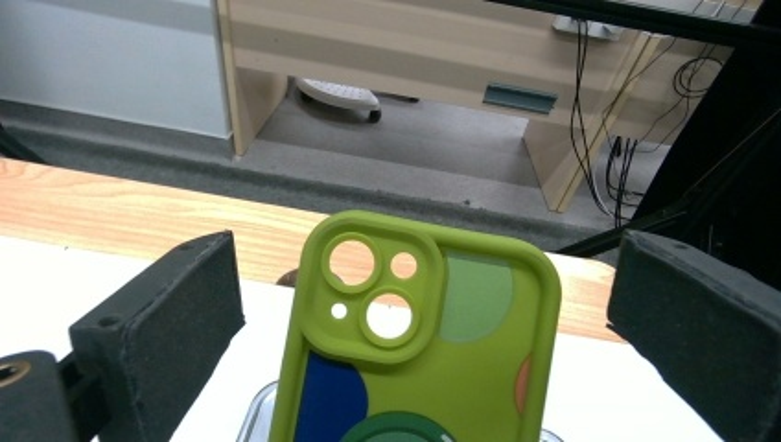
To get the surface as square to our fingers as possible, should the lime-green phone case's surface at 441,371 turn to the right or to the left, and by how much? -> 0 degrees
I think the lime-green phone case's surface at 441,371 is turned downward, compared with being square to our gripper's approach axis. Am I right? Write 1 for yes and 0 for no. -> 0
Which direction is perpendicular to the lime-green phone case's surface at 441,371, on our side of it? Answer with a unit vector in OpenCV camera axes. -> x=0.01, y=-0.03, z=-1.00
